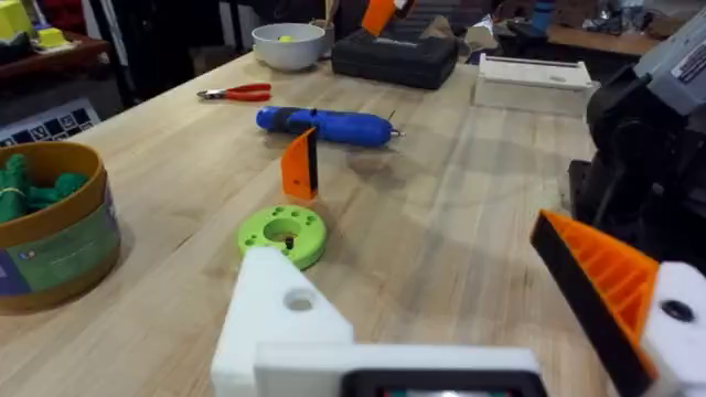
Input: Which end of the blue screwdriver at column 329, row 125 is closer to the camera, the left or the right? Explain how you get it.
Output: Ends: left column 256, row 114; right column 399, row 135
Axis, right to left (right, down, forward): [-0.95, -0.19, 0.26]
Result: right
